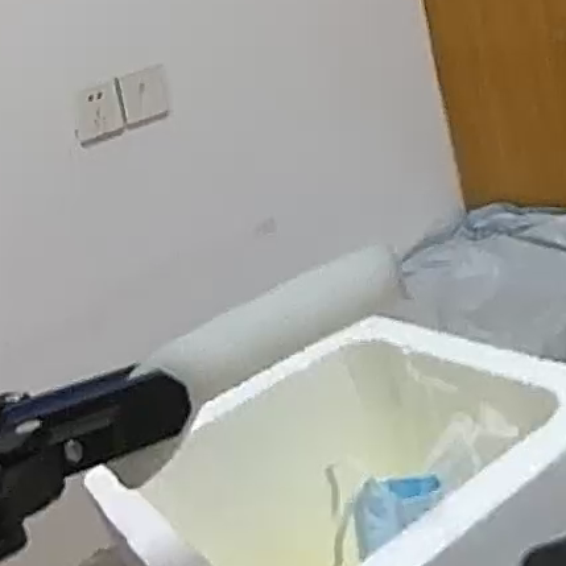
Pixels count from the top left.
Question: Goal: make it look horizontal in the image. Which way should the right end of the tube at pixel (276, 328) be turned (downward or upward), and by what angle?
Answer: Turn it downward by 25 degrees.

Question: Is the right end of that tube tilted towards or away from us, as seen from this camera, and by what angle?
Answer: Towards us by 2 degrees.

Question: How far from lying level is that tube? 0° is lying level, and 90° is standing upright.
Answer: 4 degrees.

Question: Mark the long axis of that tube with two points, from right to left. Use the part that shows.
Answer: (403, 272) and (152, 387)

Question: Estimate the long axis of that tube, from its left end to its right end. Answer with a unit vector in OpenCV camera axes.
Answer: [0.92, -0.39, -0.01]

